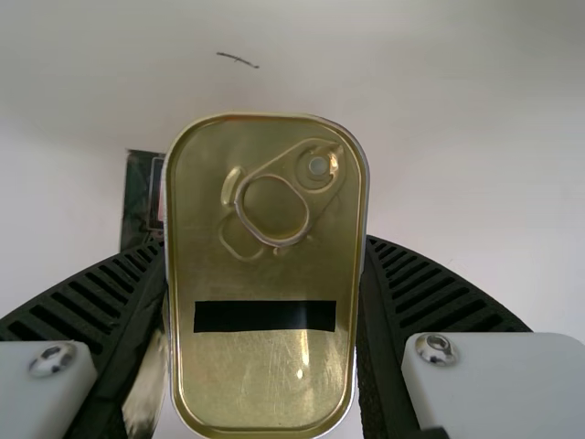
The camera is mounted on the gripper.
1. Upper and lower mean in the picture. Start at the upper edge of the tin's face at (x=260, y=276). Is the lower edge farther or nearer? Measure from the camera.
Farther
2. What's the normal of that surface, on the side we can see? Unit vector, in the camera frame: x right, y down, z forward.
[0.09, 0.13, -0.99]
